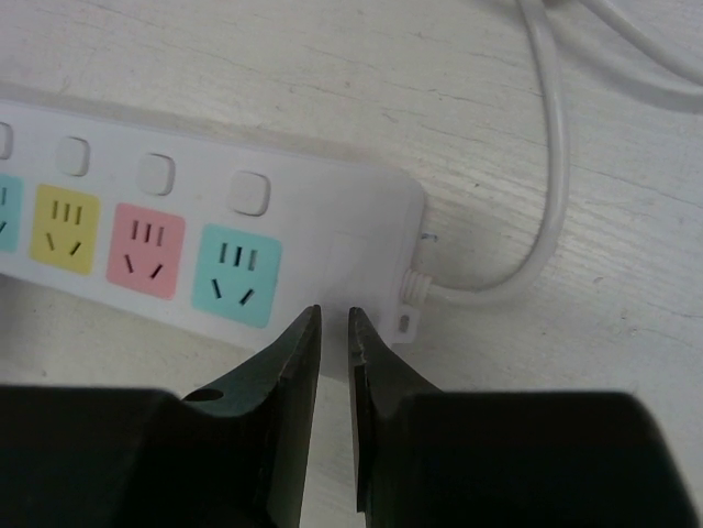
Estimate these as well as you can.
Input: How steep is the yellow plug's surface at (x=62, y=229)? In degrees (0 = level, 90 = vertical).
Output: 2 degrees
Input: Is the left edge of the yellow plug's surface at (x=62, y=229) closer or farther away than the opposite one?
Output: farther away
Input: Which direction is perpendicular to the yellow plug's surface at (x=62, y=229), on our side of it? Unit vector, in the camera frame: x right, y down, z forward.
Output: [-0.25, 0.03, -0.97]
